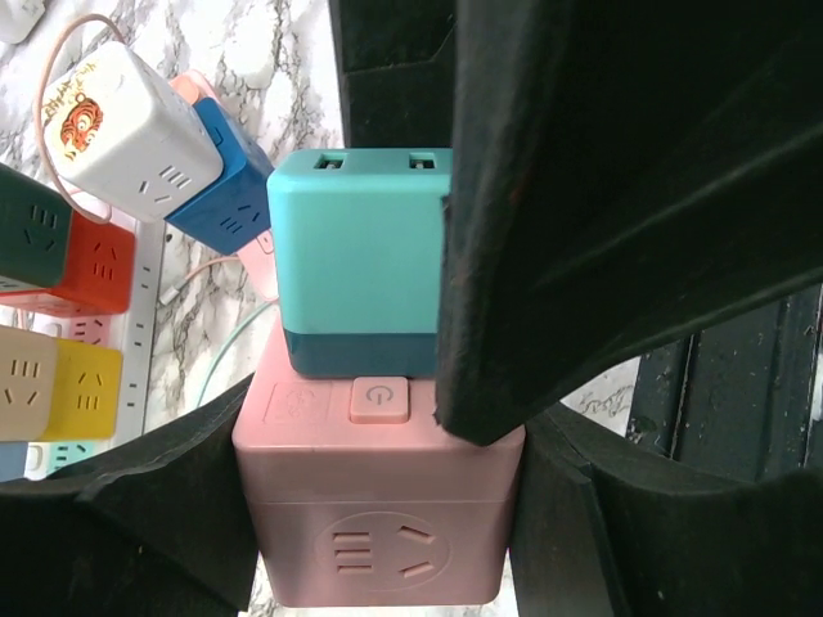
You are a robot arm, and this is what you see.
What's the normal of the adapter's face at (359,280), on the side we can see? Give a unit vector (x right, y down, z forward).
(0.01, 0.49, -0.87)

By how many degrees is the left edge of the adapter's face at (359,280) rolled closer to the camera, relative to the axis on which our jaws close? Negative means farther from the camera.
1

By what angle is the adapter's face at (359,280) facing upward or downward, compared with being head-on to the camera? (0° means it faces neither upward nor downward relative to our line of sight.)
Down by 26°.

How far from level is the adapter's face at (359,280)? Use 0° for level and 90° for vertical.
43°.

